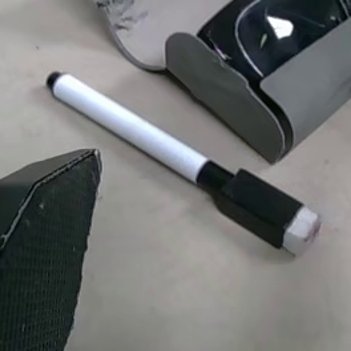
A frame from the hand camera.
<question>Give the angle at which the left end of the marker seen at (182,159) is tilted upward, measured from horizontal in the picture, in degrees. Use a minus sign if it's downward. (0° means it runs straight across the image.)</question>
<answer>32</answer>
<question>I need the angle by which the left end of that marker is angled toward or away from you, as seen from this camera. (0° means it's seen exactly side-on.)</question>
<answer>Away by 29 degrees.</answer>
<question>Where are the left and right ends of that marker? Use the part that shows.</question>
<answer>(49,76) and (313,241)</answer>
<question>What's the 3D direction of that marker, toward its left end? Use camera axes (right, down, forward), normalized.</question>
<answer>[-0.75, -0.49, 0.44]</answer>
